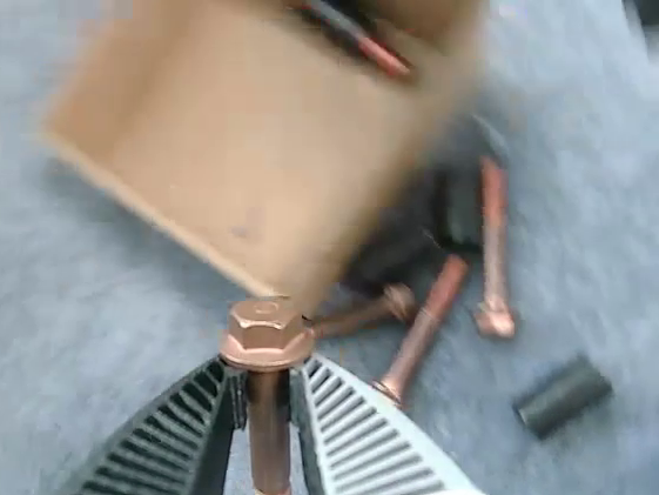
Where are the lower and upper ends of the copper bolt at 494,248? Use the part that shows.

496,337 and 493,156

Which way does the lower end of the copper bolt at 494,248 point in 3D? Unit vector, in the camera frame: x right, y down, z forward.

x=-0.06, y=0.95, z=-0.31

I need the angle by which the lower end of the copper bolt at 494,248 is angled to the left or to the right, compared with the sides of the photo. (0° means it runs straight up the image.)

1° to the right

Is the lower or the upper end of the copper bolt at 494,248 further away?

The upper end

